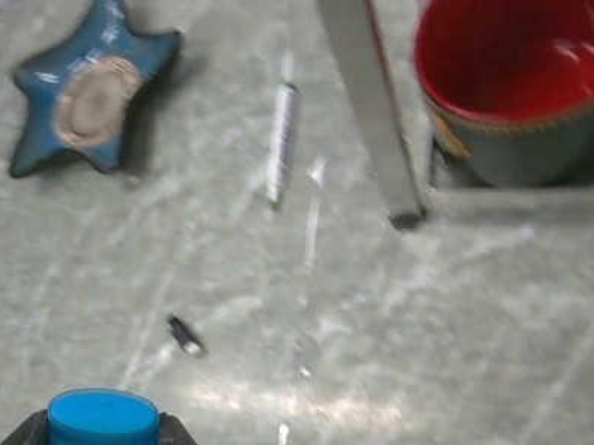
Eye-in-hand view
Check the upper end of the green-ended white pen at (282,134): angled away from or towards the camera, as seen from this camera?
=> away from the camera
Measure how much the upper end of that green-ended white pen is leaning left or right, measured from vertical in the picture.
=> 6 degrees right
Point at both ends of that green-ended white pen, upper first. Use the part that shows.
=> (291,51) and (274,209)
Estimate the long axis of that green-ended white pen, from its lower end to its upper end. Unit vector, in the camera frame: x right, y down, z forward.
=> (0.07, -0.90, 0.43)
